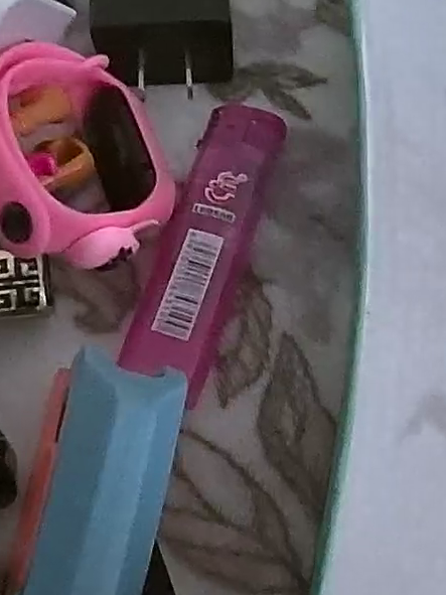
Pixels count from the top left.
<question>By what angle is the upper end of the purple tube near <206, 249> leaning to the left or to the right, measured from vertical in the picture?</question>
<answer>20° to the right</answer>
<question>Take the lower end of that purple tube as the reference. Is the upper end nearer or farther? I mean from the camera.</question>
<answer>farther</answer>
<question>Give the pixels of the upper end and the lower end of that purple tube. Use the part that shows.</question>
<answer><255, 106> and <152, 392></answer>
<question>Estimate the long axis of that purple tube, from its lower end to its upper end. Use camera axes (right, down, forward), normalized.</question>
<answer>[0.31, -0.86, 0.41]</answer>
